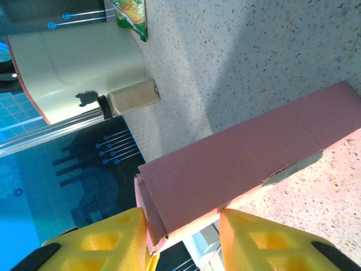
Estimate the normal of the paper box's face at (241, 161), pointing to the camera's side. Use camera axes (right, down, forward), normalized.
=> (0.11, -0.50, -0.86)
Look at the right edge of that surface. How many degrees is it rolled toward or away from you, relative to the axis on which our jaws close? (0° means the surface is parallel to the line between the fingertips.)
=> 8° away from me
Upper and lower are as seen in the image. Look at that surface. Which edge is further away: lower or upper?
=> the upper edge
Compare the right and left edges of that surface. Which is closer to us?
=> the left edge
